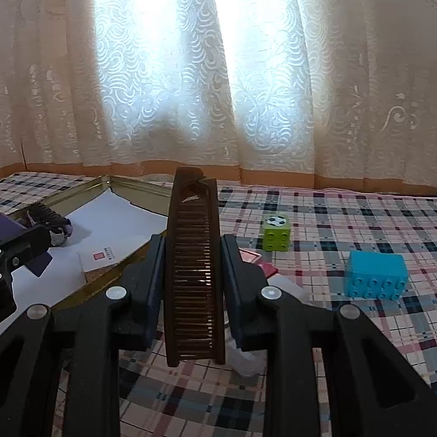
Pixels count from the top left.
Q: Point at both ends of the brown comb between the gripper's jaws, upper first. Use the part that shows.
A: [194, 166] and [194, 367]
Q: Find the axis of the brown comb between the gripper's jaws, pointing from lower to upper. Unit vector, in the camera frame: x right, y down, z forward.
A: [-0.05, -0.87, 0.50]
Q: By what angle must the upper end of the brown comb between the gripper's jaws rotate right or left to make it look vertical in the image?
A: 0°.
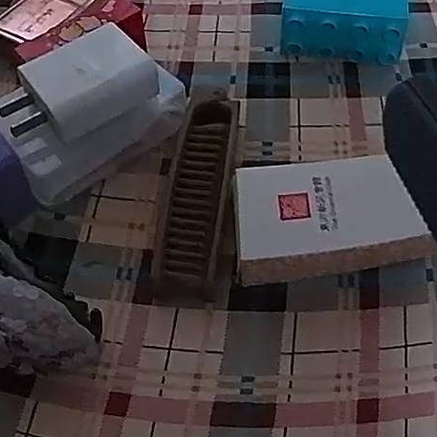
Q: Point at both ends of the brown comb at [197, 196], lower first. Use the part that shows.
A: [181, 295] and [211, 96]
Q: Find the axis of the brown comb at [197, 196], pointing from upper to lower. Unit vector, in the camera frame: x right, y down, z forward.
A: [-0.09, 0.84, -0.53]
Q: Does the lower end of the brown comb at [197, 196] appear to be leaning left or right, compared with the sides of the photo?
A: Left.
